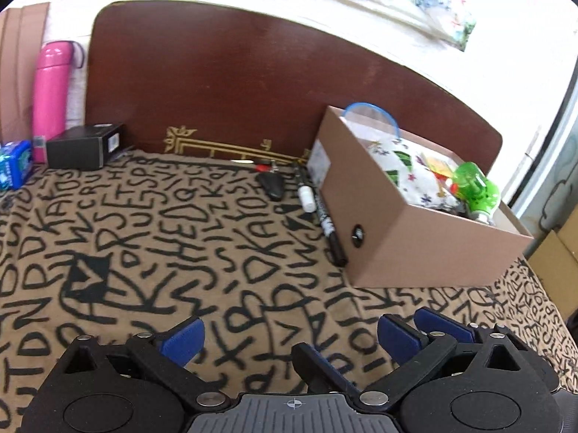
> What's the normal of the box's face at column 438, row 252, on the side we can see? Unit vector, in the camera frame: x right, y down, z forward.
[0.15, 0.65, -0.74]
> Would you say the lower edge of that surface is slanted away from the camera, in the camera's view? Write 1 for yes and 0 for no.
1
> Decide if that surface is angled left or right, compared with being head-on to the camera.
right
